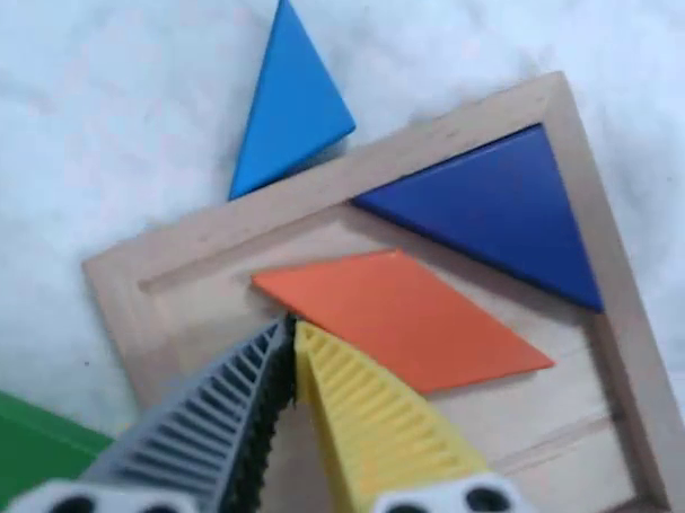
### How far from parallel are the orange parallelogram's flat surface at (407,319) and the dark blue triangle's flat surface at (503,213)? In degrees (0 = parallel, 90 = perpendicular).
2°

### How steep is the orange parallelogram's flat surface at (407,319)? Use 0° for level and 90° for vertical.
1°

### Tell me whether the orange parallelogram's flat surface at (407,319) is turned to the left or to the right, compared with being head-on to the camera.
Right

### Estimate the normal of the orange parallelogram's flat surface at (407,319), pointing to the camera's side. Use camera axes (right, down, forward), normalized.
x=0.08, y=0.04, z=-1.00

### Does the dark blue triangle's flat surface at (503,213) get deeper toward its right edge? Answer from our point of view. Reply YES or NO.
YES

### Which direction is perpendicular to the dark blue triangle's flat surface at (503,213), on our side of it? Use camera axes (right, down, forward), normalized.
x=0.10, y=0.05, z=-0.99

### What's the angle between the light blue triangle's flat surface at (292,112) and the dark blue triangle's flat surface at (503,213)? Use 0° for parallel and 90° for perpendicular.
2°

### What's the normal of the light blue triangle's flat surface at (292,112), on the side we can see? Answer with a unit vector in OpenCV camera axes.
x=0.13, y=0.04, z=-0.99

